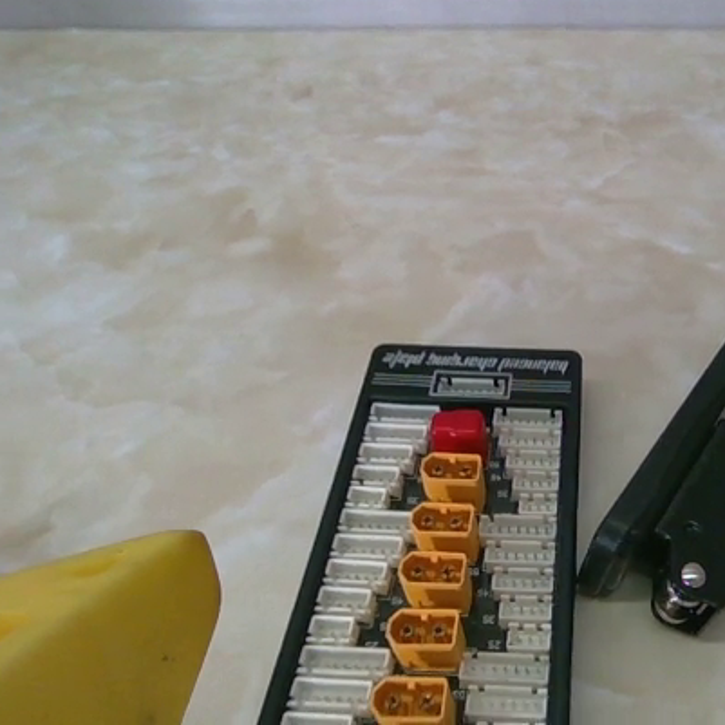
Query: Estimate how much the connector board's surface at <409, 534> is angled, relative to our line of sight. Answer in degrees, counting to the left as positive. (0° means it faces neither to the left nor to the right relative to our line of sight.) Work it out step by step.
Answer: Normal (right, down, forward): x=-0.22, y=-0.66, z=-0.72
Result: 12
